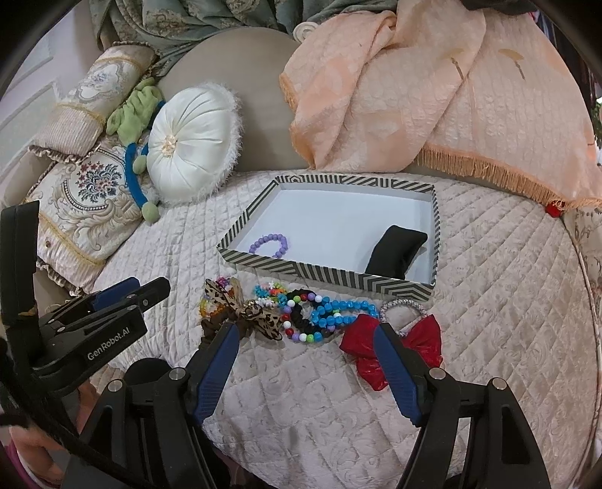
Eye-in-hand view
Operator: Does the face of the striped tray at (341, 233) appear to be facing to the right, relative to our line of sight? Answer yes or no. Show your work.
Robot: Normal (right, down, forward): (-0.22, -0.71, -0.67)
Result: No.
